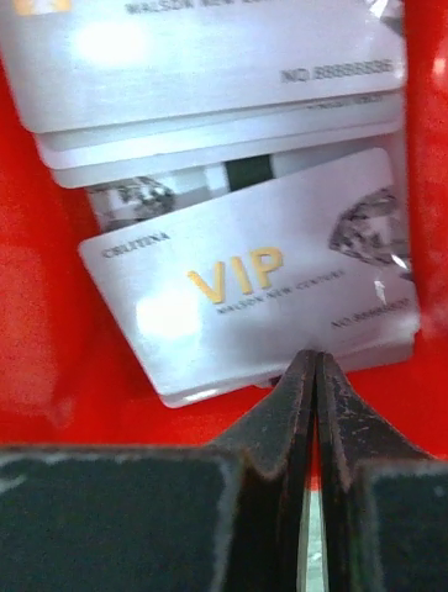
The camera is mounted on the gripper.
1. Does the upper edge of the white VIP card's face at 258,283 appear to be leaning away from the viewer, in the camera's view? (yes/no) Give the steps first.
Normal (right, down, forward): (-0.05, 0.39, -0.92)
Result: No.
